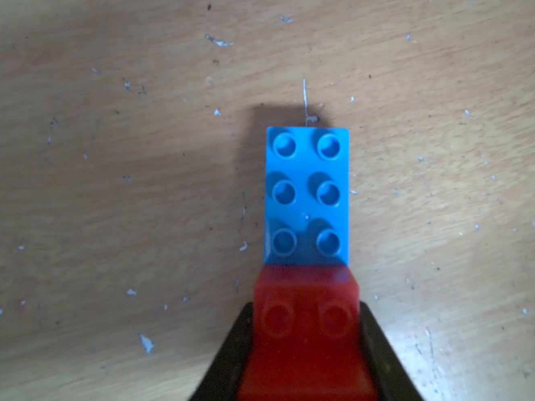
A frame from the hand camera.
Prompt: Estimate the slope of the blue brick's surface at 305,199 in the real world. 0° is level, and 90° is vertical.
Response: 1 degree

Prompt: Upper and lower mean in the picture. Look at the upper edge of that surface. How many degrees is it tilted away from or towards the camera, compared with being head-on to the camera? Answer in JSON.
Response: {"direction": "towards", "degrees": 4}

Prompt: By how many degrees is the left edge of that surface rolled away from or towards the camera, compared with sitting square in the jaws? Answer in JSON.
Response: {"direction": "towards", "degrees": 1}

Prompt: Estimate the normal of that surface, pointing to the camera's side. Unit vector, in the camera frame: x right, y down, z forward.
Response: (-0.10, 0.07, -0.99)

